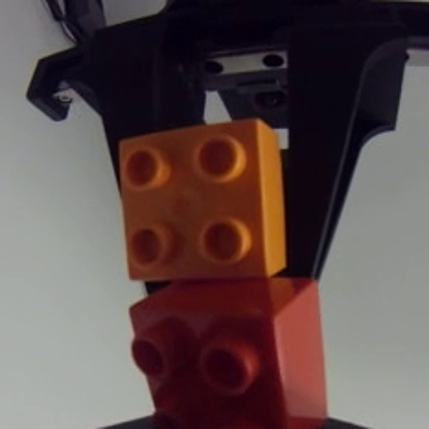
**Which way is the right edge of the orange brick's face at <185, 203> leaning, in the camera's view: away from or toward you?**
Toward me.

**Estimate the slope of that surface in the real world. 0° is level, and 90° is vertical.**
83°.

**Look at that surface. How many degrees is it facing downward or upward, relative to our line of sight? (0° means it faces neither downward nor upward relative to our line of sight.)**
Upward by 3°.

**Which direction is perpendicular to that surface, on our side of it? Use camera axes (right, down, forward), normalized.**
(-0.23, -0.03, -0.97)

